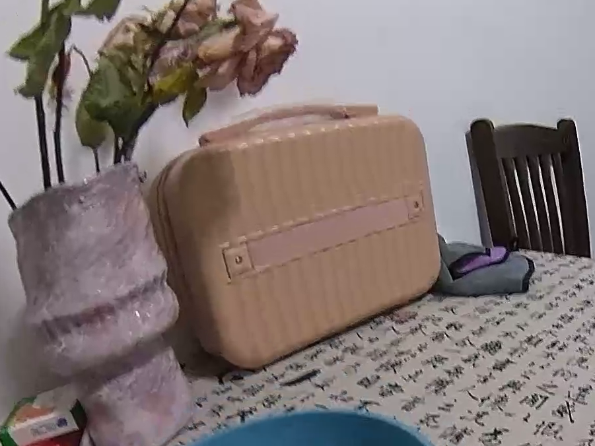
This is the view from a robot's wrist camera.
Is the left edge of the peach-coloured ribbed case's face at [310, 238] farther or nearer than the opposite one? Nearer
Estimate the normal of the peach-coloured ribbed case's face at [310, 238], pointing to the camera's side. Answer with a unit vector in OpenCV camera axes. (0.50, 0.00, -0.87)
